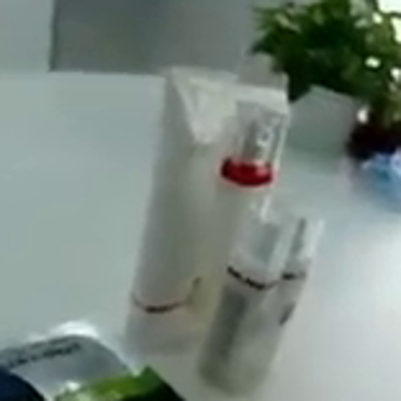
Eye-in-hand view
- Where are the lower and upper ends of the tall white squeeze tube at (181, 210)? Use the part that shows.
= (155, 352) and (200, 69)
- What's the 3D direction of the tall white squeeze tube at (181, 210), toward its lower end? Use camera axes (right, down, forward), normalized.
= x=-0.17, y=0.93, z=0.34
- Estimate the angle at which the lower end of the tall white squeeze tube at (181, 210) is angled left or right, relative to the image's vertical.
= Left by 9 degrees.
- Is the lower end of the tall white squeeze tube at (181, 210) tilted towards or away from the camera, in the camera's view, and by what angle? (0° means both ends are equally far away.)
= Away by 23 degrees.
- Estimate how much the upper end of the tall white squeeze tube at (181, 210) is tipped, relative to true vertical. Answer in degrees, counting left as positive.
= 4
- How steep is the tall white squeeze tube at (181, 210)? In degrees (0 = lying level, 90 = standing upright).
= 86 degrees.
